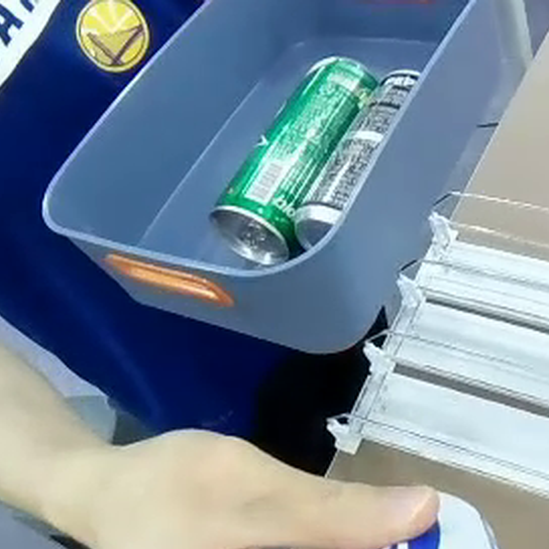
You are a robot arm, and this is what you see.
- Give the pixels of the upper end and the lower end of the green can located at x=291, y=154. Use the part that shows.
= x=352, y=59 and x=234, y=251
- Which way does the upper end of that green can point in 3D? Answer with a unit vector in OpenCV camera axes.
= x=0.44, y=-0.84, z=0.31
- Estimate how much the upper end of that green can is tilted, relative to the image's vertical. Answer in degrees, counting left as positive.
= -32
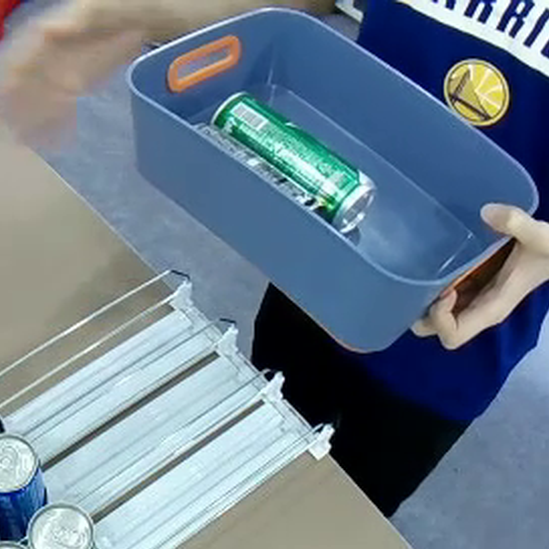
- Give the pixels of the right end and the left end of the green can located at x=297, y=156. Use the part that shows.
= x=368, y=213 and x=225, y=101
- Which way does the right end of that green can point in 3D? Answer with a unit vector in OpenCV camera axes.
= x=0.71, y=0.64, z=-0.29
